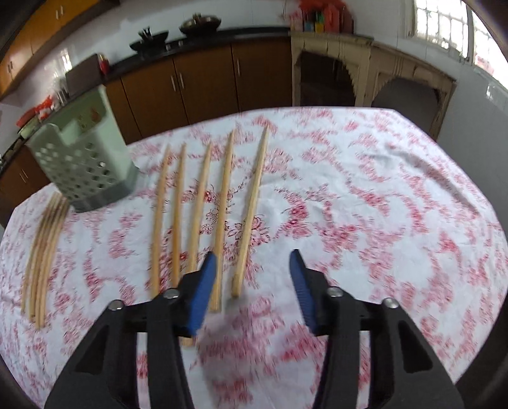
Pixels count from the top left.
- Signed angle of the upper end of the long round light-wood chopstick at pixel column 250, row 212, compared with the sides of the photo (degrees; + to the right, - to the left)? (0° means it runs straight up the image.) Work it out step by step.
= Ends: upper column 266, row 127; lower column 235, row 297
Result: 11
